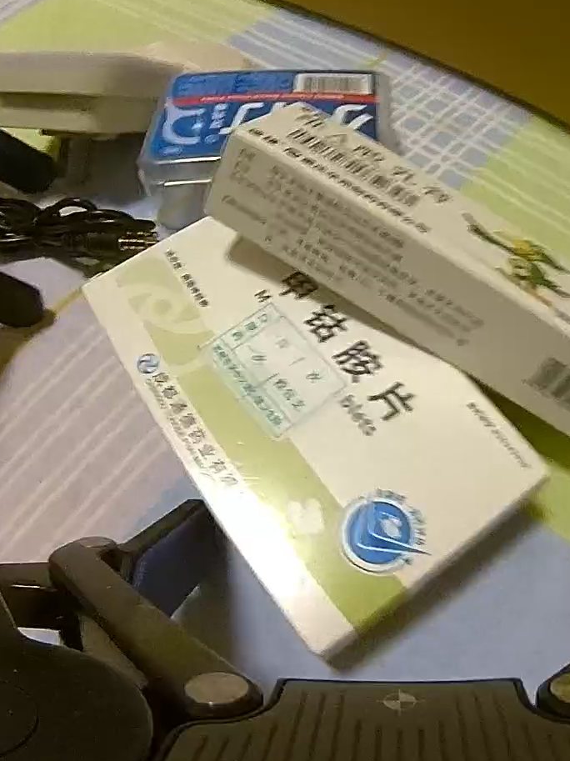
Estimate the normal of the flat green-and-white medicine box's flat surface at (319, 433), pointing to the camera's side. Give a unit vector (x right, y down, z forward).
x=-0.08, y=-0.45, z=-0.89

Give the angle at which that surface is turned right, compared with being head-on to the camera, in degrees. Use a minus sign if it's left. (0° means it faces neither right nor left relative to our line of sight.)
-2

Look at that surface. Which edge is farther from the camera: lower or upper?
The upper edge

